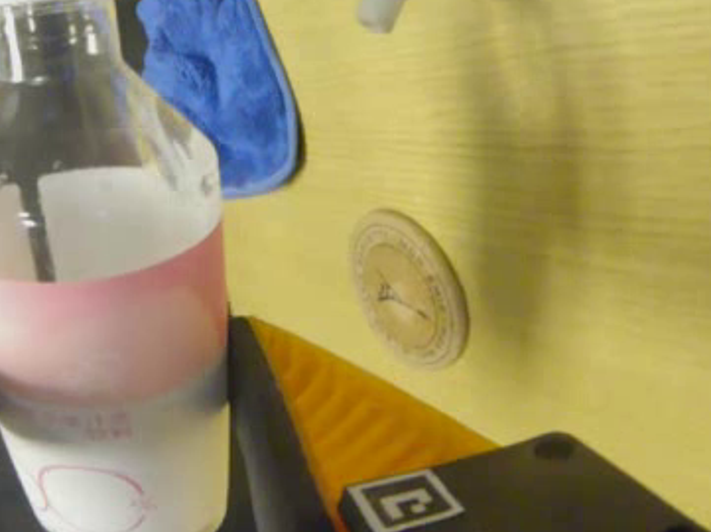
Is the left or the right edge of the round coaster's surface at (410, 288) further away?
left
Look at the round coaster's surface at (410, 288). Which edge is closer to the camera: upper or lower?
upper
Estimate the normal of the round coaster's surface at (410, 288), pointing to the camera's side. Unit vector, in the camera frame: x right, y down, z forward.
(-0.81, 0.40, -0.42)
